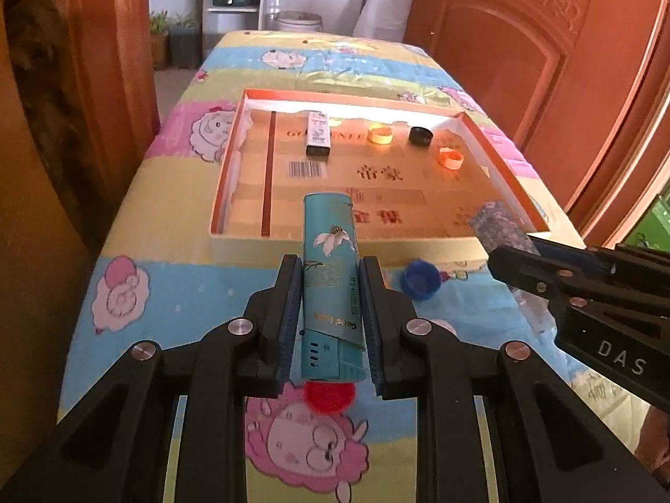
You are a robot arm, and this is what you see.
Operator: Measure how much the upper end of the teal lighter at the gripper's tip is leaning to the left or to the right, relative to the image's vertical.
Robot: to the left by 1 deg
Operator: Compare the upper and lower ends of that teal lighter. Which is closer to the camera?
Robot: the lower end
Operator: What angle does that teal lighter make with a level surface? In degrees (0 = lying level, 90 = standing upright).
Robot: 12 deg
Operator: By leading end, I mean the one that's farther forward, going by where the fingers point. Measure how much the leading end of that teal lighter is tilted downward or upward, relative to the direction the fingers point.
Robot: upward by 38 deg
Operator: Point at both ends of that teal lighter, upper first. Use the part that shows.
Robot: [329, 192] and [334, 382]
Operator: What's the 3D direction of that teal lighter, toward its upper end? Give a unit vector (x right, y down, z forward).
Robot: [-0.03, -0.91, 0.41]
